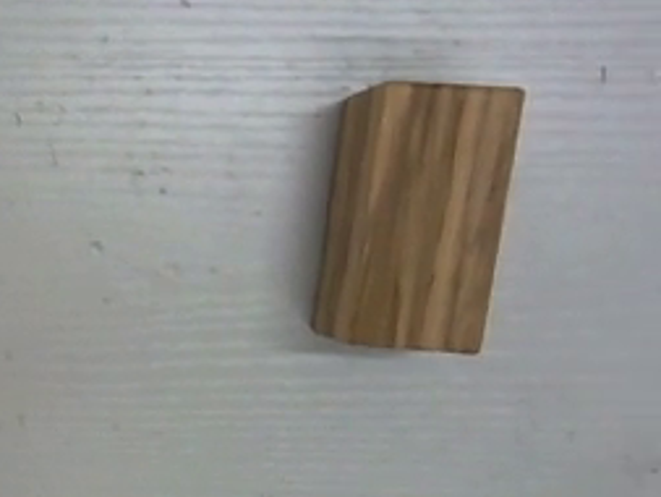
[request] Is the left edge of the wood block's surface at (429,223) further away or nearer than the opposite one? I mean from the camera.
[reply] nearer
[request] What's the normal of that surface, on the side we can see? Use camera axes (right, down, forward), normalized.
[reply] (0.27, 0.02, -0.96)
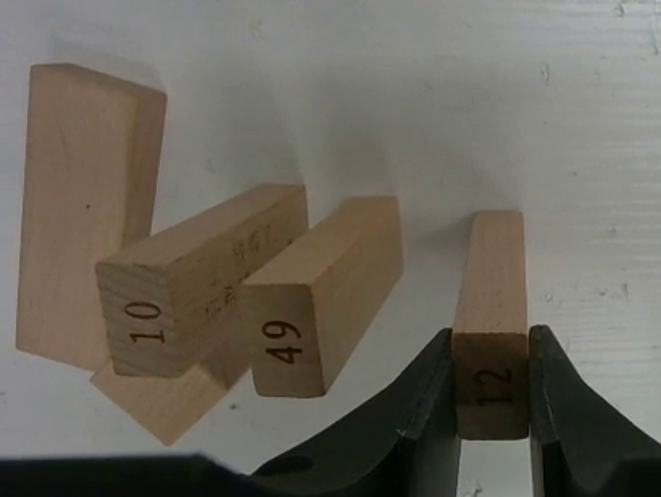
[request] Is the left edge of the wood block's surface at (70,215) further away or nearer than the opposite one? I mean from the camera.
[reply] further away
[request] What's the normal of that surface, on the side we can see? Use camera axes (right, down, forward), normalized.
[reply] (-0.29, 0.30, -0.91)
